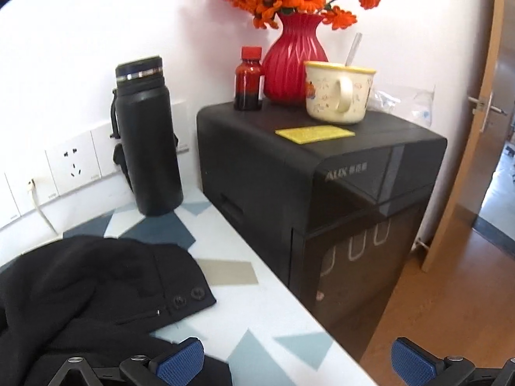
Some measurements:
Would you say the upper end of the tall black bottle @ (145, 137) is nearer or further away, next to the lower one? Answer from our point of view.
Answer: nearer
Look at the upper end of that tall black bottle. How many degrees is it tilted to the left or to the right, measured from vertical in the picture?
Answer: 9 deg to the left
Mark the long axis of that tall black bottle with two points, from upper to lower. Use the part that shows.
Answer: (136, 60) and (161, 214)
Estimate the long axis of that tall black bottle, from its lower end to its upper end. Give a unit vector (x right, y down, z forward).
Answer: x=-0.03, y=-0.88, z=-0.48
